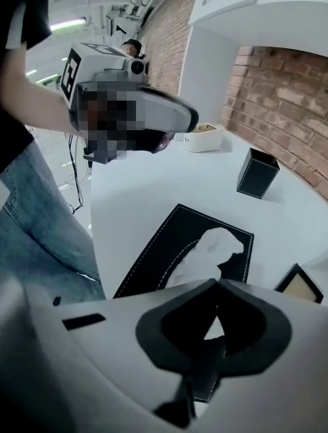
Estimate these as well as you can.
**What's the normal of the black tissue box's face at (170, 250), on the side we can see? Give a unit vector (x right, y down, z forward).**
[-0.12, -0.62, -0.77]

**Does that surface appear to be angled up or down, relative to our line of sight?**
up

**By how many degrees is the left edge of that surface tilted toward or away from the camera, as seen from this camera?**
away from the camera by 7°

